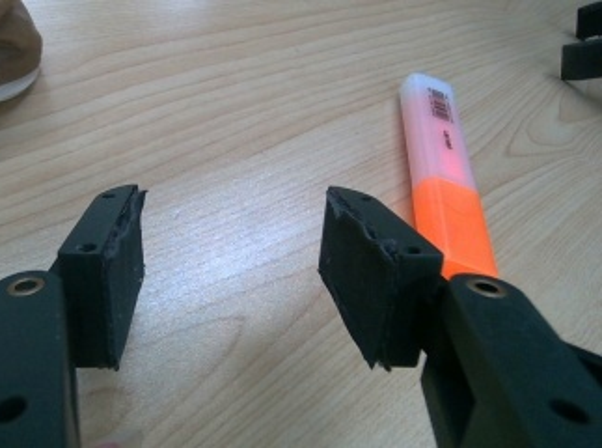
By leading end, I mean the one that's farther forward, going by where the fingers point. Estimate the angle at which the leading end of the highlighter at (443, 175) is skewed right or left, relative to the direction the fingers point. 14° right
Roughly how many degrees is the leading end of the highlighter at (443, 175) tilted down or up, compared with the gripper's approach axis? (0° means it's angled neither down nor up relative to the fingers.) 34° up
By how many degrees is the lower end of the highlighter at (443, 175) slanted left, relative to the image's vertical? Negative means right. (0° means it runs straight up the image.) -12
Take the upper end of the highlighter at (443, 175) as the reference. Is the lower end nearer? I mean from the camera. yes
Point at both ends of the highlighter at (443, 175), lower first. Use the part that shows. (465, 279) and (421, 71)
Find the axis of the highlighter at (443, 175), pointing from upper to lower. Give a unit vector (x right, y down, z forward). x=-0.07, y=0.77, z=-0.64
